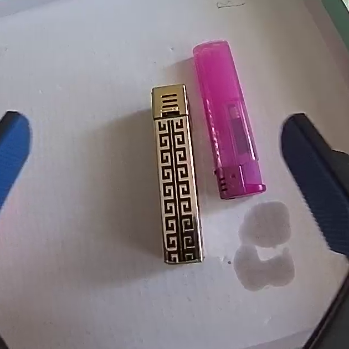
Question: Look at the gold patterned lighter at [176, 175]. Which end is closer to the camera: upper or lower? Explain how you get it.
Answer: Ends: upper [168, 85]; lower [183, 264]
Axis, lower to upper (right, down, forward): x=-0.08, y=-0.98, z=0.16
Result: The lower end

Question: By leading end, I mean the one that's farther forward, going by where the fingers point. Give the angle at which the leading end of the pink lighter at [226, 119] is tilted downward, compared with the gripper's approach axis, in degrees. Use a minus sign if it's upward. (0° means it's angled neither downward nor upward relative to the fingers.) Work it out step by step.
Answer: Ends: upper [207, 42]; lower [244, 197]
Axis, lower to upper (right, down, forward): x=-0.15, y=-0.97, z=0.20
Fingers: x=-0.06, y=-0.65, z=0.76
Result: -37

